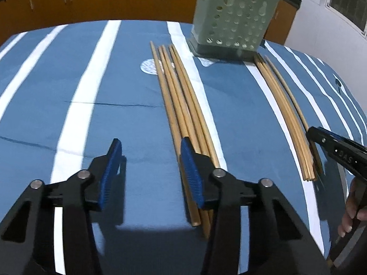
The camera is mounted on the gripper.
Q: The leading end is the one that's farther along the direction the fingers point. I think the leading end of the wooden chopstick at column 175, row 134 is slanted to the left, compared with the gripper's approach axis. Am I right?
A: yes
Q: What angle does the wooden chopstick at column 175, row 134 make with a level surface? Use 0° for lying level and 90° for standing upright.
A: 1°
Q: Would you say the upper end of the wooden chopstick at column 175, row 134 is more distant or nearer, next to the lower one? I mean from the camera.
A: more distant
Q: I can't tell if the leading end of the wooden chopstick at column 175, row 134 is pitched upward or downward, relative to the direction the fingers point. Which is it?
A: up
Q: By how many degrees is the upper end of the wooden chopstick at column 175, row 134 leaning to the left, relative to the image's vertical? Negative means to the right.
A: 13
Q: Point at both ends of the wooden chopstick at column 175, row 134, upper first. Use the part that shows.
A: column 152, row 41 and column 194, row 226
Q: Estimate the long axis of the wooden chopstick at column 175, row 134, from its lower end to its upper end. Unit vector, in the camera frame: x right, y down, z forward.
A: [-0.23, -0.87, 0.44]
